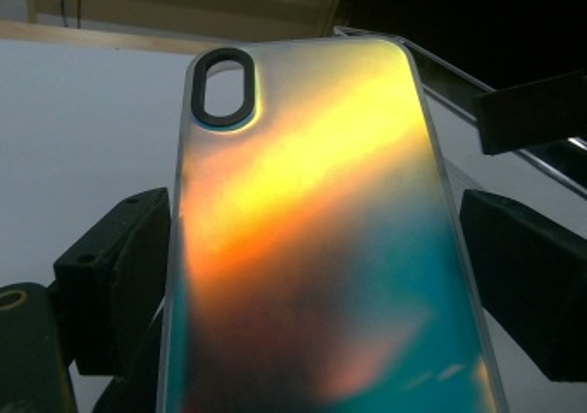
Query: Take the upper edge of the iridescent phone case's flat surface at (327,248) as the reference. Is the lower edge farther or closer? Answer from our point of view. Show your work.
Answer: Normal (right, down, forward): [0.04, -0.35, -0.94]
Result: closer
